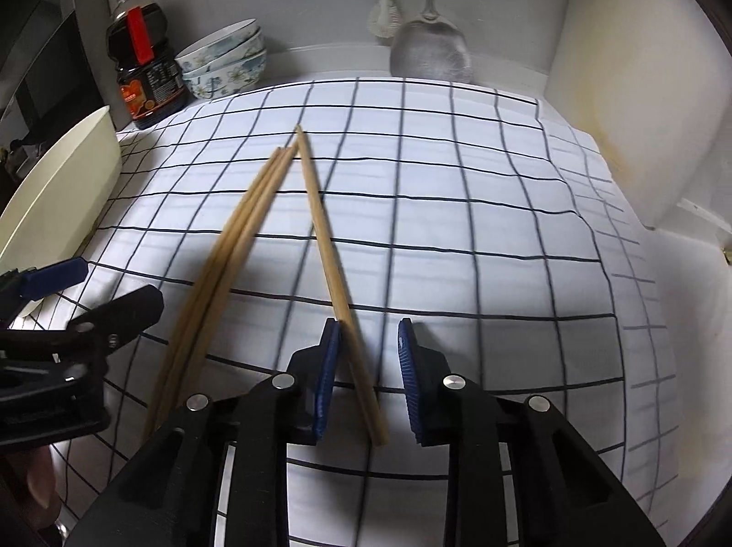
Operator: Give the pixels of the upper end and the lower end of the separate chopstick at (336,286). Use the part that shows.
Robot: (298,125) and (382,445)
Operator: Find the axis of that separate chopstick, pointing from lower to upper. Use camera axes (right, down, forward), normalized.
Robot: x=-0.27, y=-0.82, z=0.50
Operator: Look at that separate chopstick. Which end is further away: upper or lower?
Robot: upper
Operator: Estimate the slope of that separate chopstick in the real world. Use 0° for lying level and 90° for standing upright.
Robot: 0°
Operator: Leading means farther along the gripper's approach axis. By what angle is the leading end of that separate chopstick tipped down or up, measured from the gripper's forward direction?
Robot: 42° up
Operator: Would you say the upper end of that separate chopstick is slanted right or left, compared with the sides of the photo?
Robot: left
